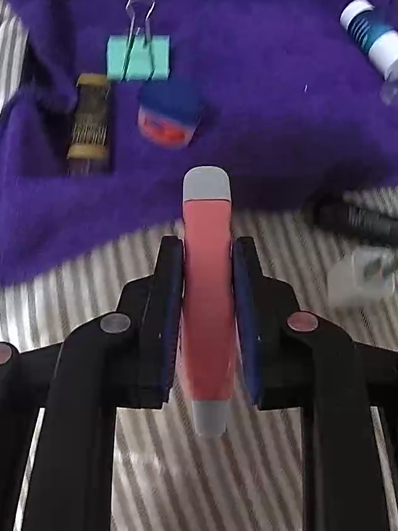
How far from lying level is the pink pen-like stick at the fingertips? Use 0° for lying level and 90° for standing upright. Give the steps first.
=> Ends: upper column 208, row 166; lower column 208, row 437
Axis, lower to upper (right, down, forward): x=0.01, y=-1.00, z=0.09
Up: x=0.17, y=-0.31, z=-0.94
Result: 13 degrees
